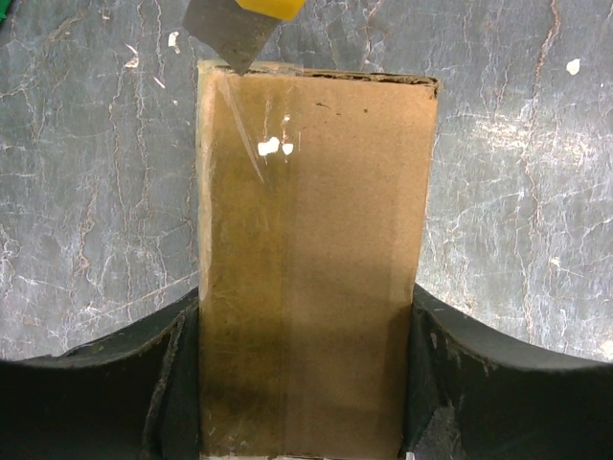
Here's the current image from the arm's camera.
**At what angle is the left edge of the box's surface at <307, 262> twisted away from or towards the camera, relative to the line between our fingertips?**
1° towards

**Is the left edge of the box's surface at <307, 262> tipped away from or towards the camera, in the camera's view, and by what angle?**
1° towards

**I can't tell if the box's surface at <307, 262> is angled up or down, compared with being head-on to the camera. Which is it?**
down

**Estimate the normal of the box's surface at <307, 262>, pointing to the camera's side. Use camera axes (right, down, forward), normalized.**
(0.01, 0.16, -0.99)

